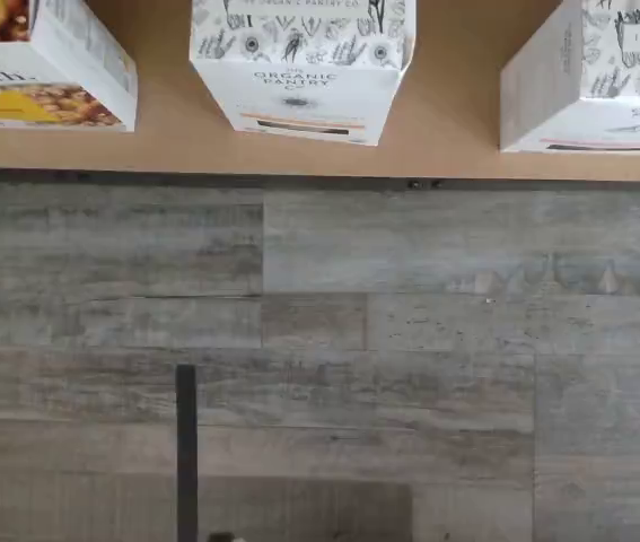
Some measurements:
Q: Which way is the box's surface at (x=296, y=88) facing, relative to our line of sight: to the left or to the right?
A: left
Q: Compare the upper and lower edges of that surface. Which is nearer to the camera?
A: upper
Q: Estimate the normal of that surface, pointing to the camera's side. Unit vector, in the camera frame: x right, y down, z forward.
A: [-0.09, 0.99, -0.05]
